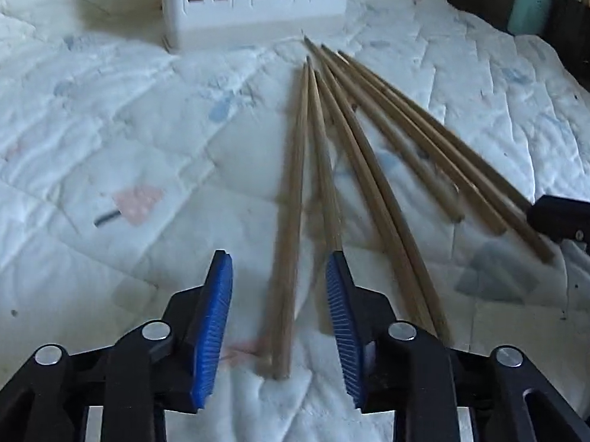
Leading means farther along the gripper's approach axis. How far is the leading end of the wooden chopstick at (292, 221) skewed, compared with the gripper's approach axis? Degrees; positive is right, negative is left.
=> 6
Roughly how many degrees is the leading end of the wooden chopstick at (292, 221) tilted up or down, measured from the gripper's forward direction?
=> Up by 27°
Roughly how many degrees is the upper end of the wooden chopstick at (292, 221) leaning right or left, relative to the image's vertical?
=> Right by 5°
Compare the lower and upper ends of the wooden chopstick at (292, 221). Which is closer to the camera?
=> The lower end
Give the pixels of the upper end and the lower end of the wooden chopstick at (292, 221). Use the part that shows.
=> (305, 62) and (276, 379)
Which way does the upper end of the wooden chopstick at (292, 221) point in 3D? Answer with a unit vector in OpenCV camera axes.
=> x=0.07, y=-0.77, z=0.63
